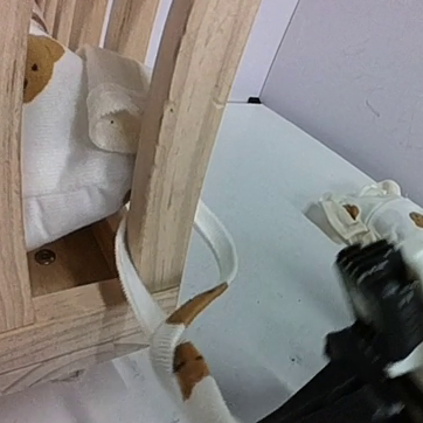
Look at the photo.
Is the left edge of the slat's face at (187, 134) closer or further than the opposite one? Closer.
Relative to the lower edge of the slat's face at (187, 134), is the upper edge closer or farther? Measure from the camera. Closer.
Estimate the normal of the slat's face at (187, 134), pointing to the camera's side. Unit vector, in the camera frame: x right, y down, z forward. (0.49, 0.54, -0.68)
